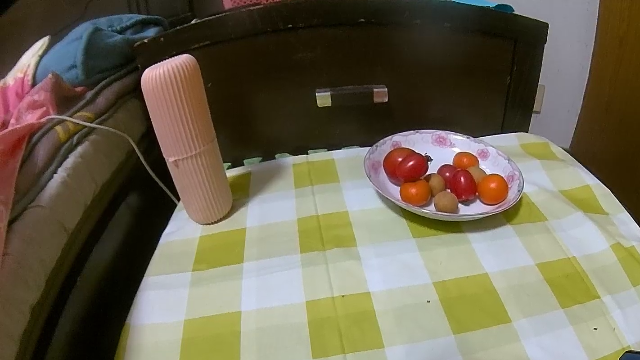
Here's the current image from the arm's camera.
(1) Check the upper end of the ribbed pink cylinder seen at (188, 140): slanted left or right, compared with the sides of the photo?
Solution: Left
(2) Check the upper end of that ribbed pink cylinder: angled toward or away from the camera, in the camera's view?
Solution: Toward
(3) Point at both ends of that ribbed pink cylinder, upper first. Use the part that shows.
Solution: (164, 60) and (217, 220)
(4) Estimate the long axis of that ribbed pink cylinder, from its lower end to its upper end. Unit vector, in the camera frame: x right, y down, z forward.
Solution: x=-0.11, y=-0.84, z=-0.53
